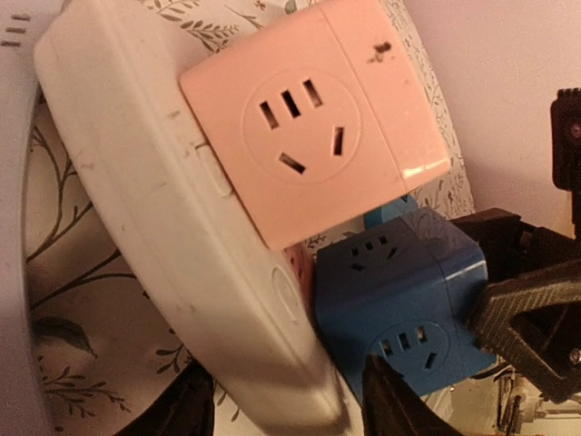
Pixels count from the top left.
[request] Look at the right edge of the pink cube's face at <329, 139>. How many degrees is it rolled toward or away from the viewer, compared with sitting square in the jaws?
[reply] 2° toward
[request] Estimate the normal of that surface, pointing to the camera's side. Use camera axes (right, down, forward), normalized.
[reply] (-0.04, 0.29, -0.96)
